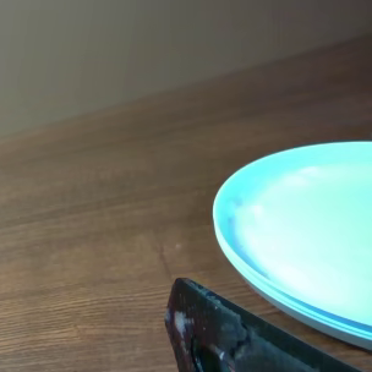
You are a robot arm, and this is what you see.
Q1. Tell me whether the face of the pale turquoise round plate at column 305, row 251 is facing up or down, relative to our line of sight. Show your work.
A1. Normal (right, down, forward): (-0.04, -0.81, -0.58)
Result: up

